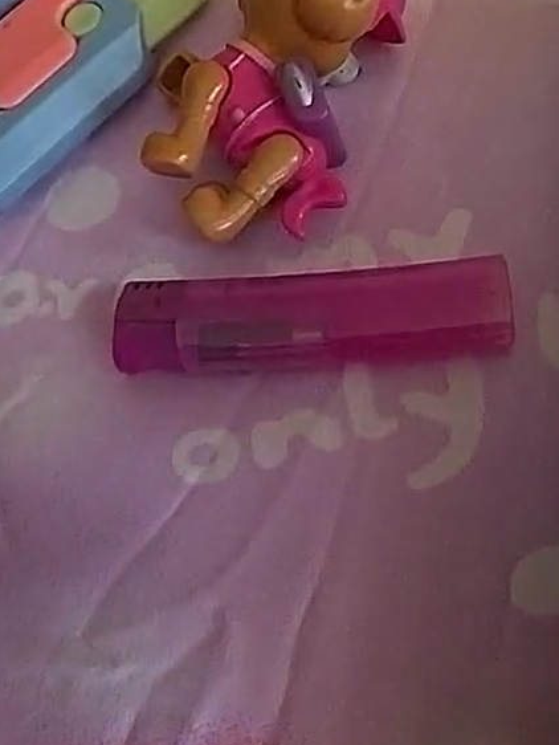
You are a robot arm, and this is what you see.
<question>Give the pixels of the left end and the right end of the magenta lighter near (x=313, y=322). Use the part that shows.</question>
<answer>(x=113, y=330) and (x=511, y=300)</answer>
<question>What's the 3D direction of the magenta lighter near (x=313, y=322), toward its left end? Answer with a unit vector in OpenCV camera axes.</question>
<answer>x=-0.99, y=0.05, z=0.16</answer>
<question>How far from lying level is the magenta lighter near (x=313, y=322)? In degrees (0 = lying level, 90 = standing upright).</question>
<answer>1°</answer>
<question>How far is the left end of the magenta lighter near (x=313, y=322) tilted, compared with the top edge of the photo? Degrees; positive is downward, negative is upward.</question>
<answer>4</answer>
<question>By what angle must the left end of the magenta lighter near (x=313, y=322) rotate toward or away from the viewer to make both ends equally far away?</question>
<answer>turn it toward the viewer by 7°</answer>
